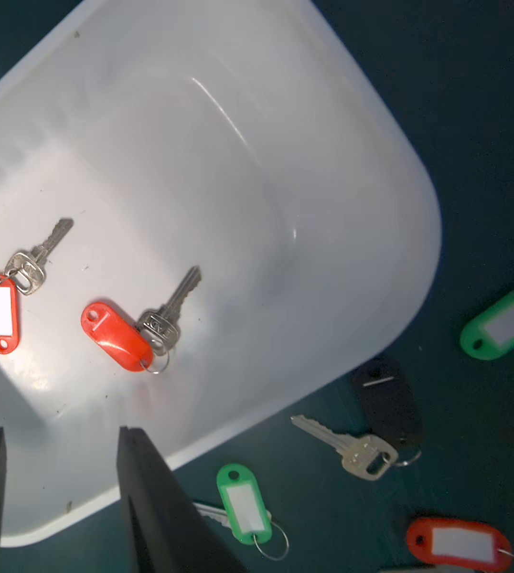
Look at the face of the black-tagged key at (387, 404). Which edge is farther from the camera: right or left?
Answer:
right
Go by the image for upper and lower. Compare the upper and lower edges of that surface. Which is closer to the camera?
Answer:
upper
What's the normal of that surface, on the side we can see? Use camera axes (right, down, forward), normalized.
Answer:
[0.34, 0.14, -0.93]
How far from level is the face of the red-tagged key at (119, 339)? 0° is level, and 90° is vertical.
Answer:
5°
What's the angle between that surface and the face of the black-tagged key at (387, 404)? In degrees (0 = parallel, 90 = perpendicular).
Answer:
4°
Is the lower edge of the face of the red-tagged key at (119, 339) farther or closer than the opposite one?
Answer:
farther
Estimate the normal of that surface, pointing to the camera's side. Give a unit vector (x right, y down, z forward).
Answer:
[0.39, 0.10, -0.91]
